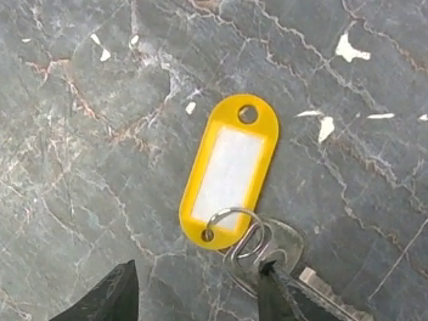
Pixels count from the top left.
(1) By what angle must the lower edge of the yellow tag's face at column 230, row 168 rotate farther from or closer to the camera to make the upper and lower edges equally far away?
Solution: Turn it 3 deg farther from the camera.
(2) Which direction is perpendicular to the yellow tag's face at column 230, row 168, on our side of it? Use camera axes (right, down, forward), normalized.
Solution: (-0.02, -0.07, -1.00)
